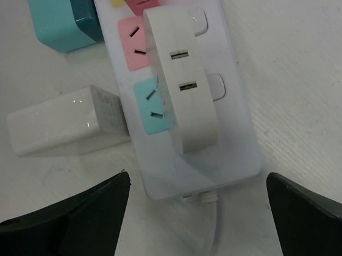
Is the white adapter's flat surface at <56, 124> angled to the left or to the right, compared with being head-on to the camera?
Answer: To the left
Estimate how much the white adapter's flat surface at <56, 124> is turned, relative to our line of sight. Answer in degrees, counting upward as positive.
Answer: 3
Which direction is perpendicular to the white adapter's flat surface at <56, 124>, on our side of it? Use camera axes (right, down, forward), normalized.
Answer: [-0.22, -0.05, -0.97]
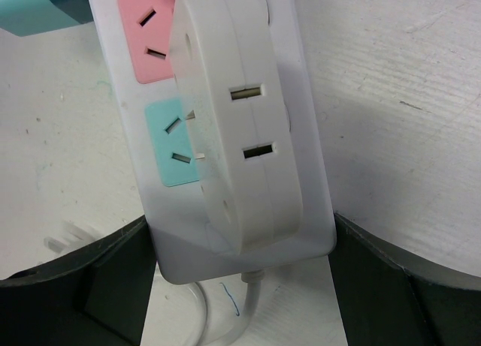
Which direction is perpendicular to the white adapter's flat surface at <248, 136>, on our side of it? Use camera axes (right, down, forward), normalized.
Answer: [0.08, 0.10, -0.99]
